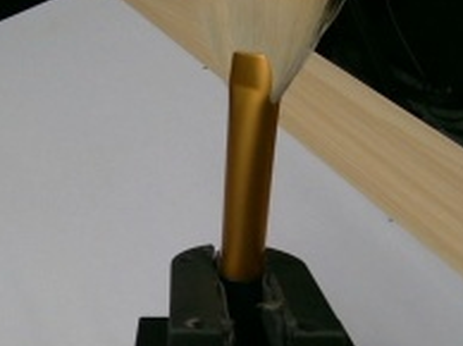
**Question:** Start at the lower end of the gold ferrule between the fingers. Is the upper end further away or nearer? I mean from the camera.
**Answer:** nearer

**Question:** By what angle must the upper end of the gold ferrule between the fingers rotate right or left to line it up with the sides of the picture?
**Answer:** turn it 3 degrees left

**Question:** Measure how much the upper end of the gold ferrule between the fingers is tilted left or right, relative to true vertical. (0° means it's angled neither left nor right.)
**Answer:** 6 degrees right

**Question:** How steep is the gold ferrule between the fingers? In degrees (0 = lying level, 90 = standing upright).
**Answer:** 61 degrees

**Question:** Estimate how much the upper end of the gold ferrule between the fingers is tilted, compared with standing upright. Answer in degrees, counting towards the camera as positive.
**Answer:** -29

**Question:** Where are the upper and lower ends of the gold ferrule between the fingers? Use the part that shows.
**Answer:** (256, 53) and (243, 281)

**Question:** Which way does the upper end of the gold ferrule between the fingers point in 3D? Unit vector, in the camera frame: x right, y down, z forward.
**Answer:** x=0.03, y=-0.96, z=-0.28

